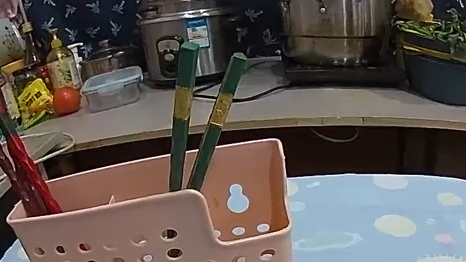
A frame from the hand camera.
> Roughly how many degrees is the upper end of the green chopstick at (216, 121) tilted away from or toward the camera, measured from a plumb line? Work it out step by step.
Ends: upper (240, 53); lower (193, 189)
Axis, lower to upper (right, down, forward): x=0.32, y=-0.90, z=-0.30
Up: x=-0.14, y=-0.94, z=-0.32
Result: 2 degrees toward.
